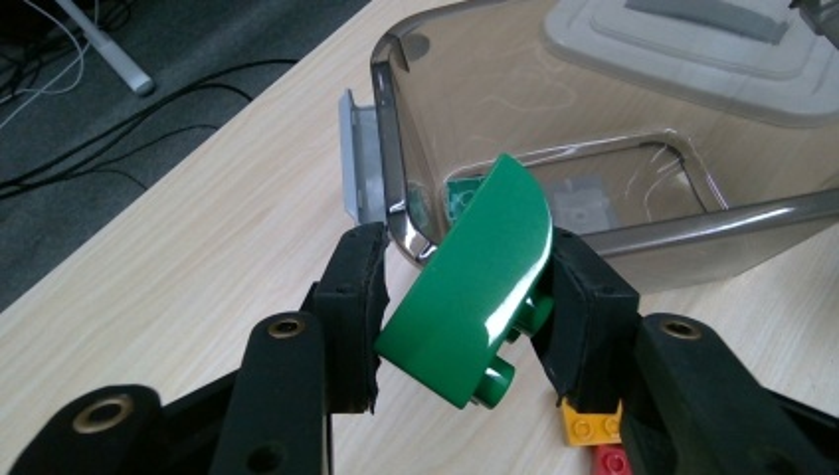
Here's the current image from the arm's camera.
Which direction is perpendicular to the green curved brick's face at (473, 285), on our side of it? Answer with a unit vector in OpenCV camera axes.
(0.02, -0.35, -0.94)
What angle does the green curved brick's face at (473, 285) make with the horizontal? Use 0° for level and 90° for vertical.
13°.
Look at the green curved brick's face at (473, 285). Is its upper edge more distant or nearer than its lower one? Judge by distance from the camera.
More distant.
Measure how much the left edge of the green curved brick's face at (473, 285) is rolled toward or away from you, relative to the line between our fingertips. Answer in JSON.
{"direction": "toward", "degrees": 1}
